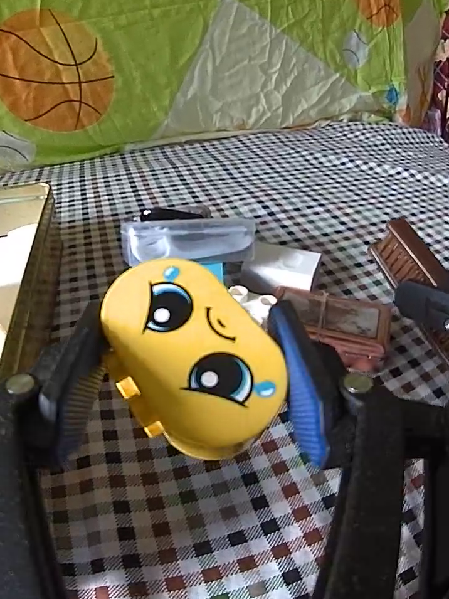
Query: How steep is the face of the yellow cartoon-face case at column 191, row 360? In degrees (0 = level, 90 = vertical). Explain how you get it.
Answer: Normal (right, down, forward): x=0.03, y=-0.49, z=-0.87
Up: x=0.03, y=-0.76, z=-0.65
Result: 20 degrees
